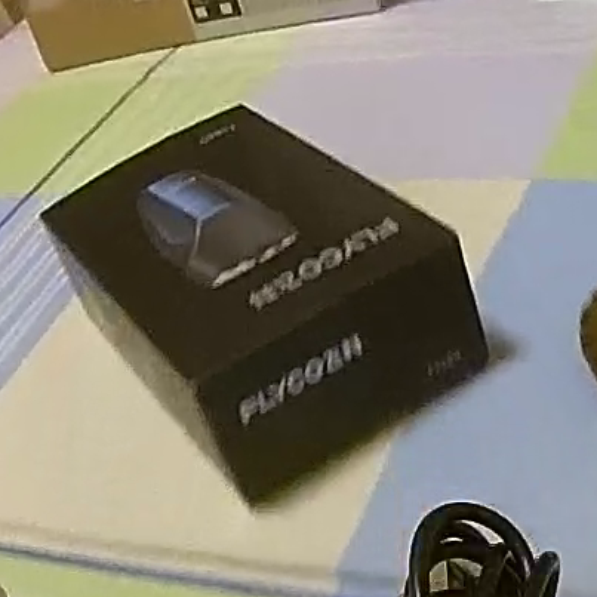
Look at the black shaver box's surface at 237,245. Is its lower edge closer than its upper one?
yes
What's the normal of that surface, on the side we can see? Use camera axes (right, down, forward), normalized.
(-0.28, -0.77, -0.58)
